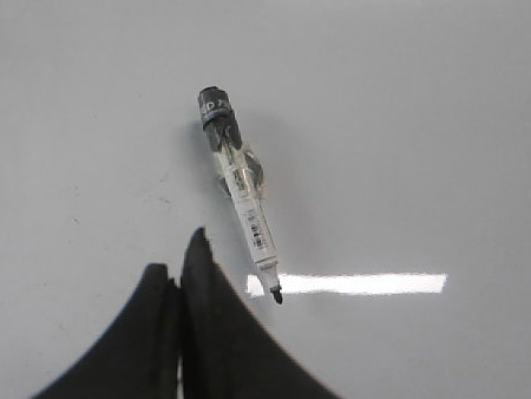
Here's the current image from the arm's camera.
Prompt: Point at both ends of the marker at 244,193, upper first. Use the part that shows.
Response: 209,87 and 280,303

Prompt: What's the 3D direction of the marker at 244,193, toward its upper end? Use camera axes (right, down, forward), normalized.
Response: [-0.31, -0.95, 0.10]

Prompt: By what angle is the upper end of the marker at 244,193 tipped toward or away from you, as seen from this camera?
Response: Away from me by 7 deg.

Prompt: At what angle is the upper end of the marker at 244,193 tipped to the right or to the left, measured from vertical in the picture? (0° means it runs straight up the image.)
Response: To the left by 18 deg.

